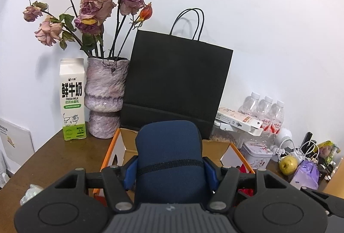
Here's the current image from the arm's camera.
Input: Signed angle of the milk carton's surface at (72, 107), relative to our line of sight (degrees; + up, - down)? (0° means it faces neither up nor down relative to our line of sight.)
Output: -20
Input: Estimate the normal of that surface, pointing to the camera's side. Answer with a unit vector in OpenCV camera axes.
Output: [0.59, 0.39, -0.71]
